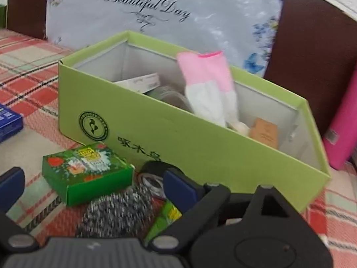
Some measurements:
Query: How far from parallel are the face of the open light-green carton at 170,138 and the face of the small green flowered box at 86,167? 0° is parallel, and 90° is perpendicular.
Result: 80°
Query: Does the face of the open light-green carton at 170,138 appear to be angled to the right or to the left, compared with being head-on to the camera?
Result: left
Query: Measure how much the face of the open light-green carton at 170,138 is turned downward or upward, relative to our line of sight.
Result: down by 35°
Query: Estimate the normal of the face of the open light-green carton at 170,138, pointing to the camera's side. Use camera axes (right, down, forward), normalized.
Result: x=-0.28, y=0.53, z=-0.80
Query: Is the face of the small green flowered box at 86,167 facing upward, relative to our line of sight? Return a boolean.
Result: true
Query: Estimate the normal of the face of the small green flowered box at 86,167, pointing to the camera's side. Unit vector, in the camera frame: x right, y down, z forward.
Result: x=0.11, y=-0.90, z=-0.42
